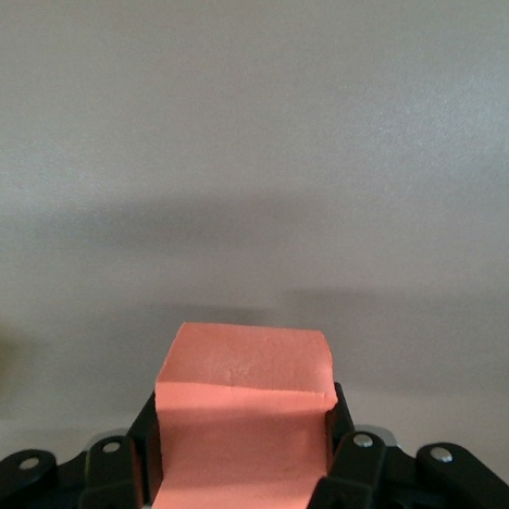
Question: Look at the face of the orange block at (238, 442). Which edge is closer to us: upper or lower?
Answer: the upper edge

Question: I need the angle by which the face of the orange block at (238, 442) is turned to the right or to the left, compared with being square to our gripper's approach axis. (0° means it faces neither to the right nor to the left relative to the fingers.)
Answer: to the right by 1°

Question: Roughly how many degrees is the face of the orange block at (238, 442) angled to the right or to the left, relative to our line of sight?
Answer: to the left by 3°

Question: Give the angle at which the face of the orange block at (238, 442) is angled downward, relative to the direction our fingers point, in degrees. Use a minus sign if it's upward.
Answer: 3

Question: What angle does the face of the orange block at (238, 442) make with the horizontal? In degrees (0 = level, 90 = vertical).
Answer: 4°

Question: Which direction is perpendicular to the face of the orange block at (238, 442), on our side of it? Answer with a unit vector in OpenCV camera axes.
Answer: (-0.02, 0.18, -0.98)

